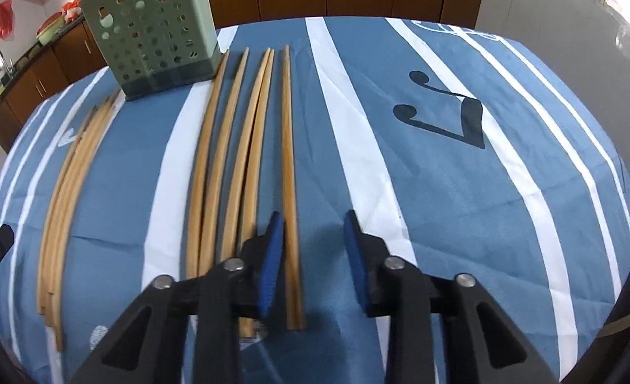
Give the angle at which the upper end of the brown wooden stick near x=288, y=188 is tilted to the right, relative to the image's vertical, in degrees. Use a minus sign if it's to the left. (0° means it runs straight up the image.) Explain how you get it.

Ends: upper x=286, y=45; lower x=298, y=329
Result: -2

